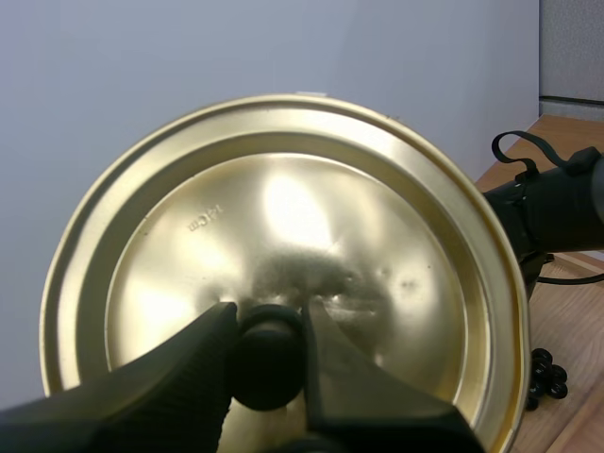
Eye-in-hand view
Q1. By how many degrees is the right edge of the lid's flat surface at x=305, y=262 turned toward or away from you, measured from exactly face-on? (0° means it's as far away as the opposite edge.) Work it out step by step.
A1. Normal (right, down, forward): x=-0.09, y=0.02, z=-1.00
Result: 5° toward

